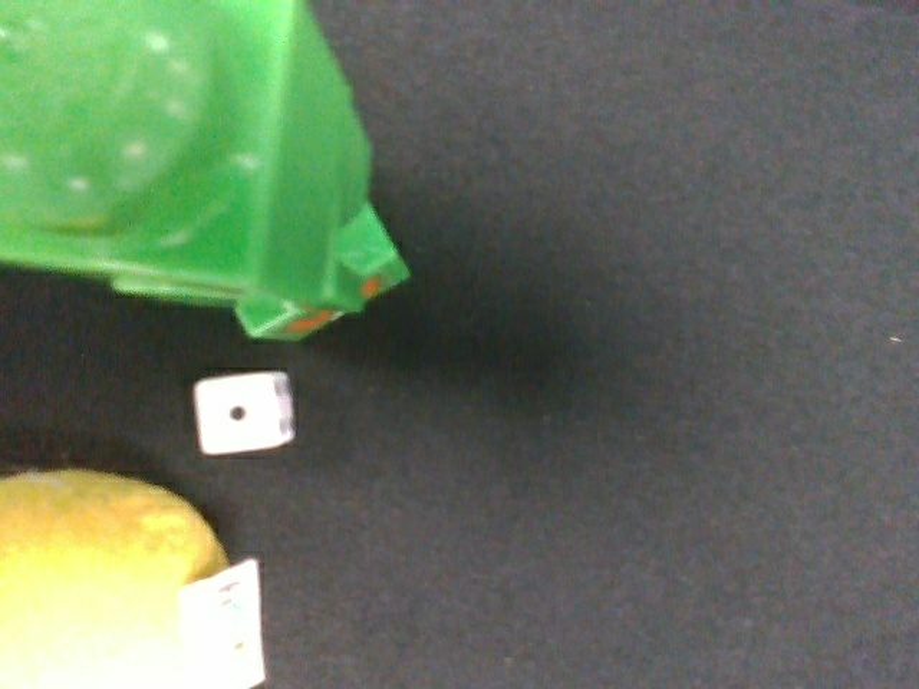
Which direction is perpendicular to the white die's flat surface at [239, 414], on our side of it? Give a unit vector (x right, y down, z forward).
(-0.04, -0.06, -1.00)
